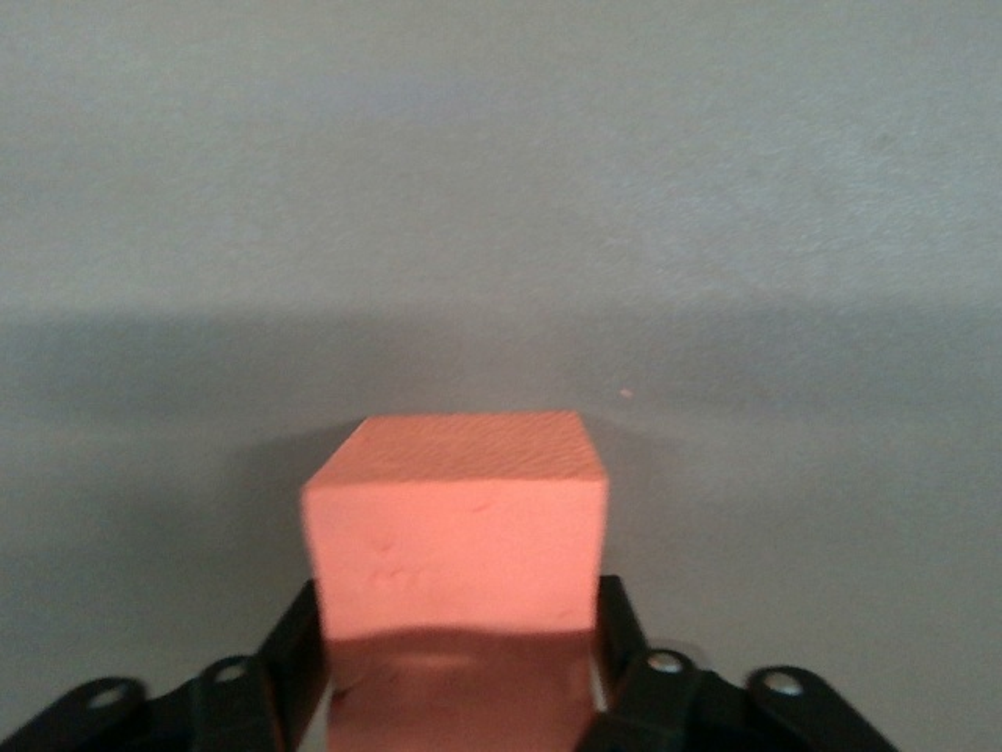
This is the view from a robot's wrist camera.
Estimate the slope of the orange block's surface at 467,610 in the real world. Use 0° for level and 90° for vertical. 5°
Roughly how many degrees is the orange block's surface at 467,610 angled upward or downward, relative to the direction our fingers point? down by 8°
